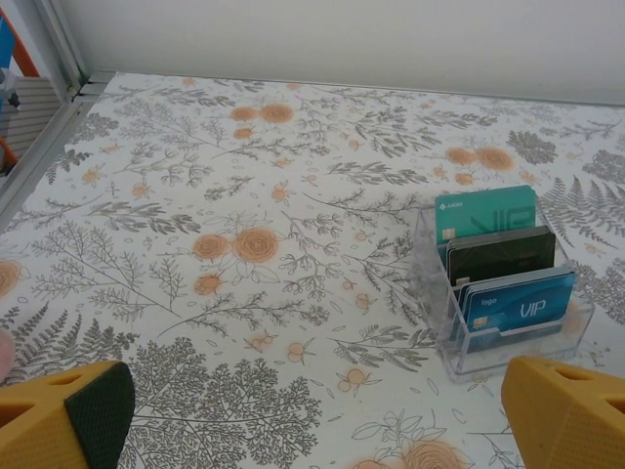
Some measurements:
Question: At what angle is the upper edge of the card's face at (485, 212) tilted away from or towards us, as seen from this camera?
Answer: Towards by 3 deg.

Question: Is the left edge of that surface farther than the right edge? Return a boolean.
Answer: False

